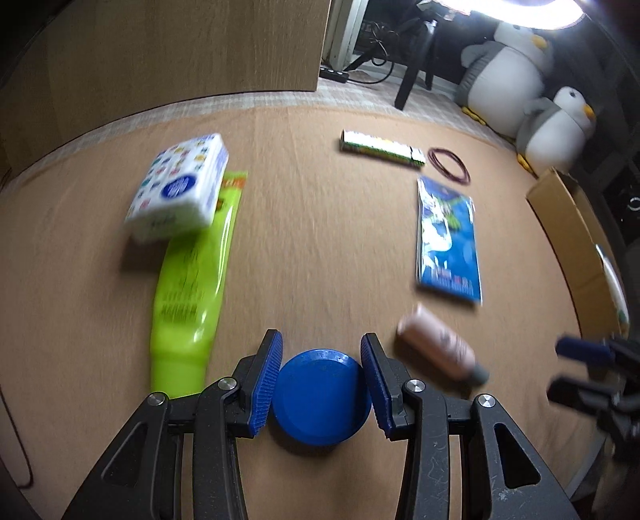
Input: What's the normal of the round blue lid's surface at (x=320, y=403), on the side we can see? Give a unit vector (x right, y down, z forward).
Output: [0.08, -0.45, -0.89]
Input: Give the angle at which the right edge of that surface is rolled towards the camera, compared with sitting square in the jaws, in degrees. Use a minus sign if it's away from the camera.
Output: -4
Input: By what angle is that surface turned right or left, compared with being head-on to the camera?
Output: right by 5°
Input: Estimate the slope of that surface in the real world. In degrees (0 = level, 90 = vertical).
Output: 5°
